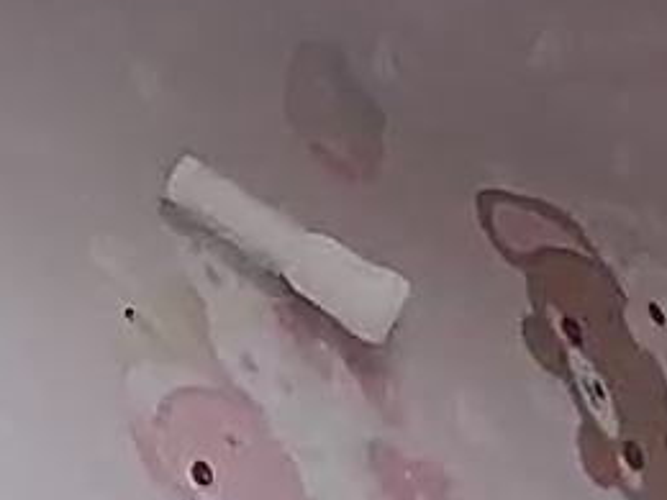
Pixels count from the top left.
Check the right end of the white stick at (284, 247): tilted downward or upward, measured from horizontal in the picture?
Downward
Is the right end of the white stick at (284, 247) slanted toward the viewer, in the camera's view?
No
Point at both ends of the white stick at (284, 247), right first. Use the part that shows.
(399, 319) and (169, 176)
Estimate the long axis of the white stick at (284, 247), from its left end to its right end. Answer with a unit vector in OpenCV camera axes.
(0.84, 0.50, 0.19)
